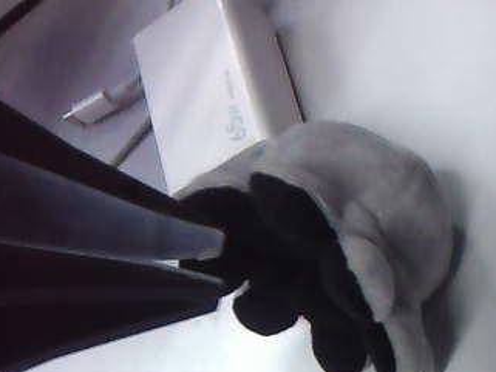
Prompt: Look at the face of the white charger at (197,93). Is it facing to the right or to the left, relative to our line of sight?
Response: Left

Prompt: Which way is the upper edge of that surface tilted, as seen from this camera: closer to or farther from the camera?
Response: Farther

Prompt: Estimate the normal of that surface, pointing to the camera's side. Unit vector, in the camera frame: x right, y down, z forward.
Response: (-0.62, -0.33, -0.72)

